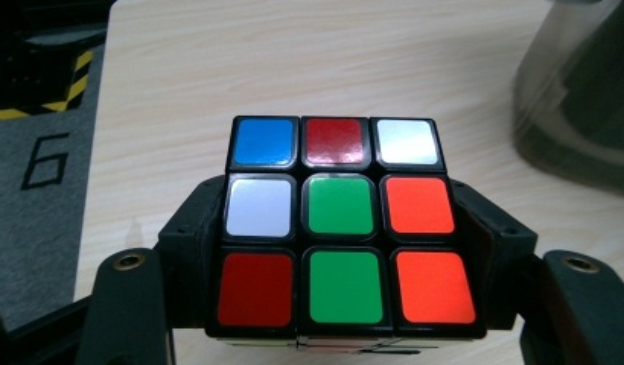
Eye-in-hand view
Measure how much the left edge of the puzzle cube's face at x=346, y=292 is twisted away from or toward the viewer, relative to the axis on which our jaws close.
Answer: 0°
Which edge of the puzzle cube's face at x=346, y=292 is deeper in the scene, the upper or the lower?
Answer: Upper
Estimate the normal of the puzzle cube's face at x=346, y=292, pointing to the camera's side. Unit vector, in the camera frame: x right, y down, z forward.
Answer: x=0.02, y=-0.54, z=-0.84
